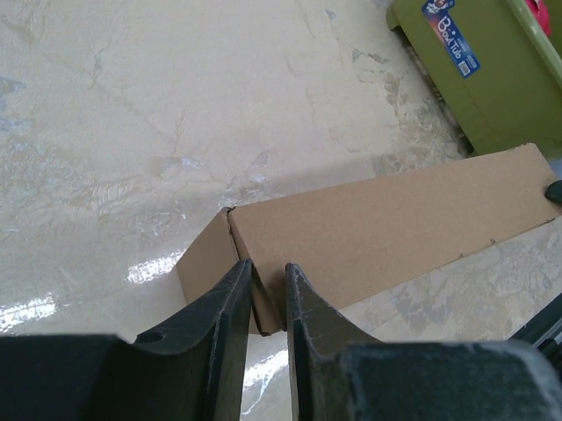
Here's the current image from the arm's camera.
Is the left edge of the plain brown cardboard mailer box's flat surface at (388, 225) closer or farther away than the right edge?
closer
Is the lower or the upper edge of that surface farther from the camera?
the upper edge
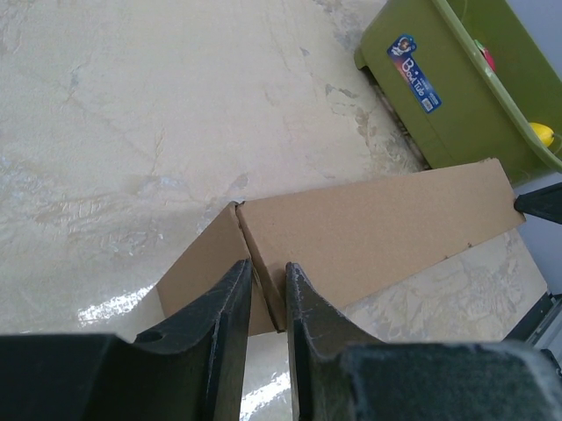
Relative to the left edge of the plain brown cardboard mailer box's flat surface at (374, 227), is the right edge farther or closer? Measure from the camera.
farther
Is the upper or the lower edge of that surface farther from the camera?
the upper edge
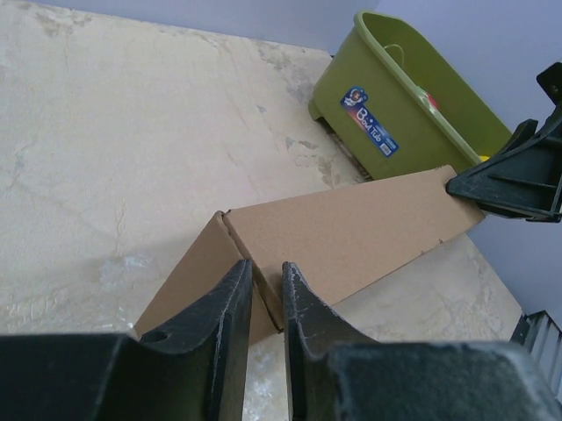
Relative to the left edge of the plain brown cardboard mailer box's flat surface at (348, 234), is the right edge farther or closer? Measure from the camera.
farther
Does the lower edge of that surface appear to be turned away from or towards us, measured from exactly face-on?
towards us
